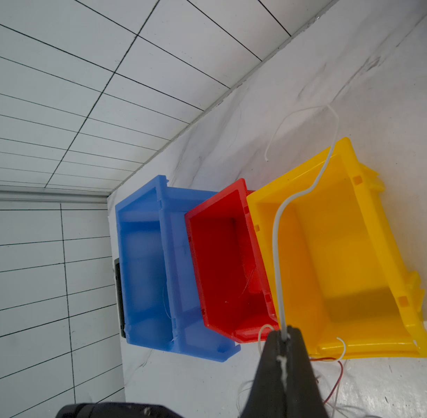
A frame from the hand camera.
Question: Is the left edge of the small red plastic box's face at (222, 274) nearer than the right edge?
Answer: Yes

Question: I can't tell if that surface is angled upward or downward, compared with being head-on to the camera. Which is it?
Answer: Up

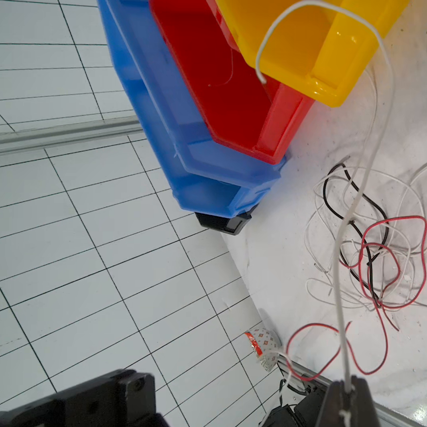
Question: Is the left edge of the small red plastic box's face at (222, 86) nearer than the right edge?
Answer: Yes

